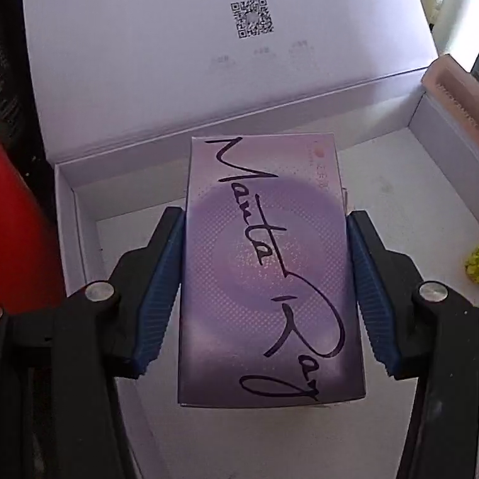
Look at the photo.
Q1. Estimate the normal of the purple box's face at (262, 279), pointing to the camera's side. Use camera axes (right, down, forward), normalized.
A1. (-0.03, -0.35, -0.94)

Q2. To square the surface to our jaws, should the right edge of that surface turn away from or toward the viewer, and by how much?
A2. 0°

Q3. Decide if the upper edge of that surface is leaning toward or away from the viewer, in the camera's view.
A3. Away

